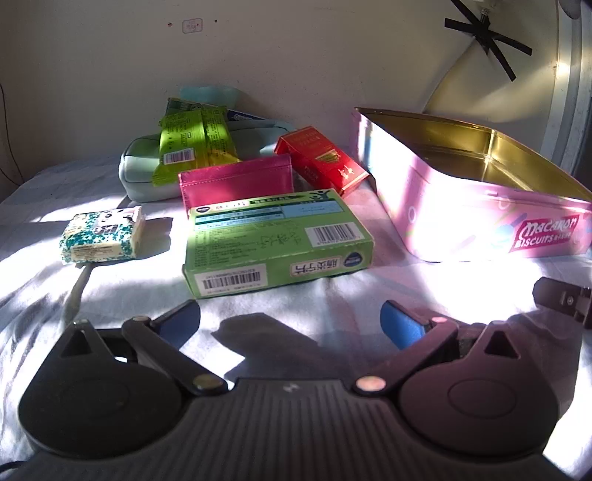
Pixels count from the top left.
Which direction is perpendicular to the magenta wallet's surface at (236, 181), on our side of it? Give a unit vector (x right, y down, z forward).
(0.31, 0.25, -0.92)
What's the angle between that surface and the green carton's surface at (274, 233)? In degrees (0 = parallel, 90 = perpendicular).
67°
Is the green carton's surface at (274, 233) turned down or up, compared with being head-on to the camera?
Up
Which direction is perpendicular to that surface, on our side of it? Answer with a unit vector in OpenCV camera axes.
(0.00, -0.77, -0.64)
